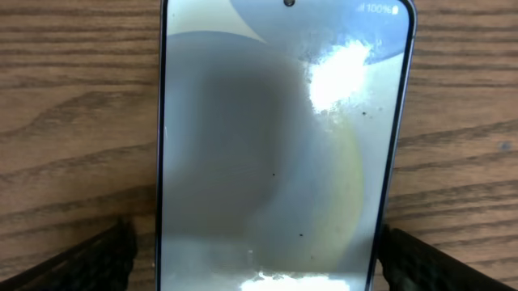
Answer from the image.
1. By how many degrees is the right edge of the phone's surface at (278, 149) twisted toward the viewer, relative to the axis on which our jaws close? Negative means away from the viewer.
0
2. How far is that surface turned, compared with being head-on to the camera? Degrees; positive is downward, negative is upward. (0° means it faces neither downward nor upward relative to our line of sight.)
10
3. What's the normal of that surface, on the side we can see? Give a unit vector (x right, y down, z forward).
x=0.00, y=0.15, z=-0.99
